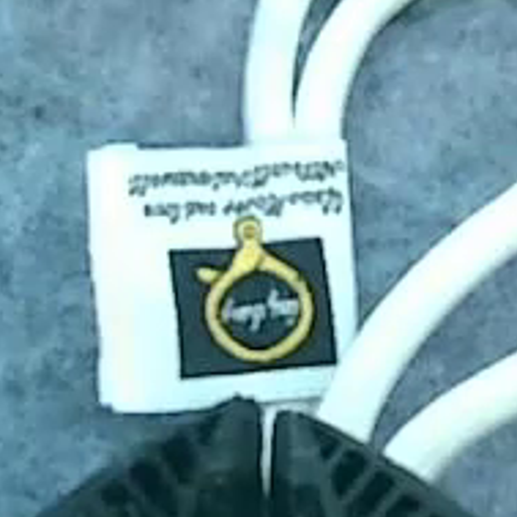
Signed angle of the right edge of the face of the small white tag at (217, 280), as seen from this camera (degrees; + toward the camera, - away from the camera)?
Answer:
7
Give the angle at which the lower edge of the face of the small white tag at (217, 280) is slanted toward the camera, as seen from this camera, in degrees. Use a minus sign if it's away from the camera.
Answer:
1
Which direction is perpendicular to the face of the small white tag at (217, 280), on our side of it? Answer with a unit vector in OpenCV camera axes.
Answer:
x=-0.10, y=-0.03, z=-0.99
